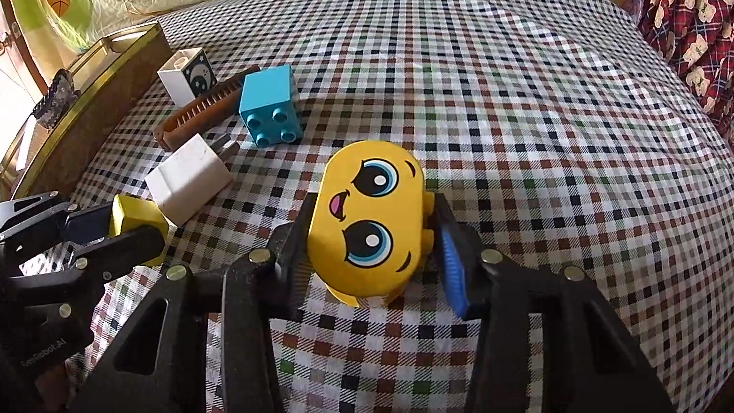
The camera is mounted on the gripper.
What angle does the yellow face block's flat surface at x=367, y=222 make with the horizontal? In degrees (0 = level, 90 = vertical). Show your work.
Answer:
Normal (right, down, forward): [-0.03, -0.44, -0.90]
Up: [-0.10, -0.47, -0.88]
Result: 4 degrees
